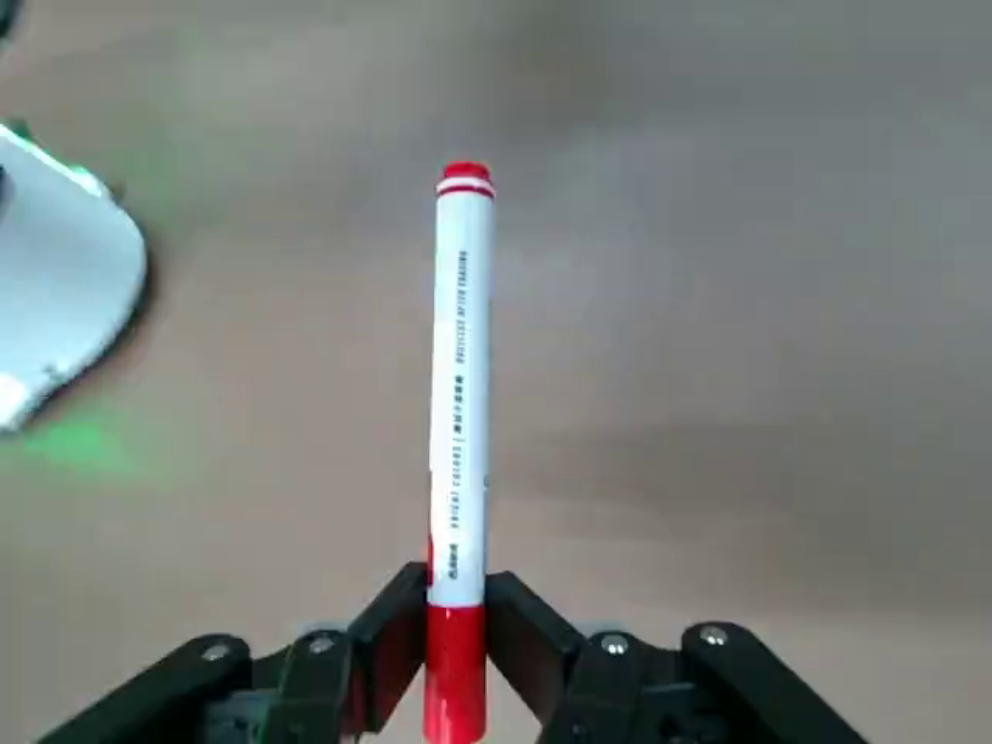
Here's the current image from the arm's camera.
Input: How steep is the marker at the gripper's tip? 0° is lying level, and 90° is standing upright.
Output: 12 deg
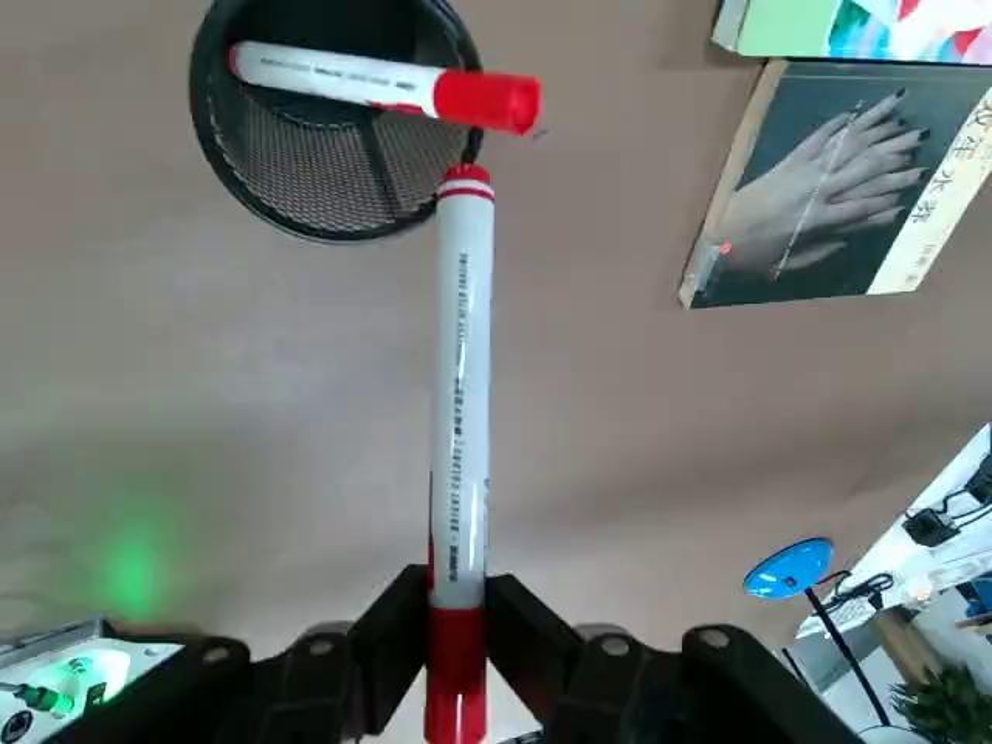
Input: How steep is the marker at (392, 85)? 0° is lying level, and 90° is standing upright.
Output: 52 deg
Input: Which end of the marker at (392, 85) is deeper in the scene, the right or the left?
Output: The left end
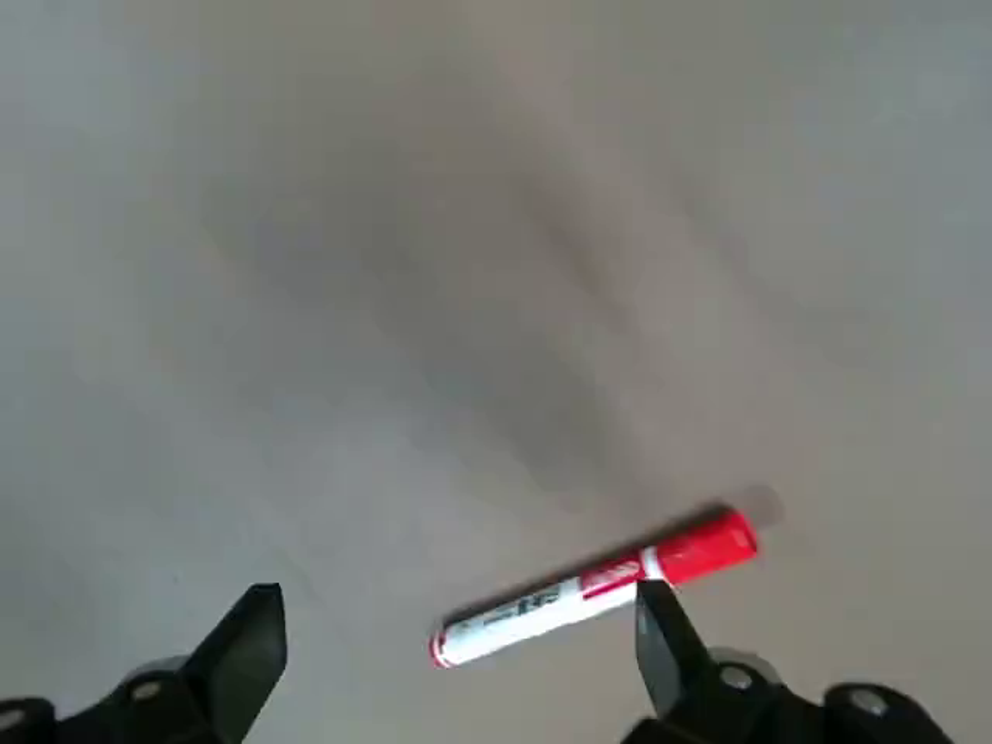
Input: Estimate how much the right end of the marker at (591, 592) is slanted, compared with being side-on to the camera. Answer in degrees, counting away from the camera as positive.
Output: -29
